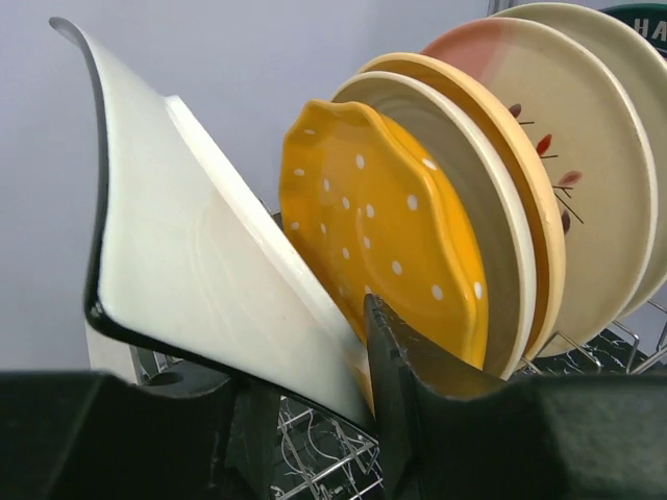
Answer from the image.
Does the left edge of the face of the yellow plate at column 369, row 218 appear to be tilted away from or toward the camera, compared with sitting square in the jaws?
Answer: Away.
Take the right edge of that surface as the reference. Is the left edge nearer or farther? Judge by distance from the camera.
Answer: Farther.
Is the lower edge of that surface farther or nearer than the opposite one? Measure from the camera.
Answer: Farther.
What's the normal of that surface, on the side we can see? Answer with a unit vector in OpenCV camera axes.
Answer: [-0.86, 0.13, -0.50]
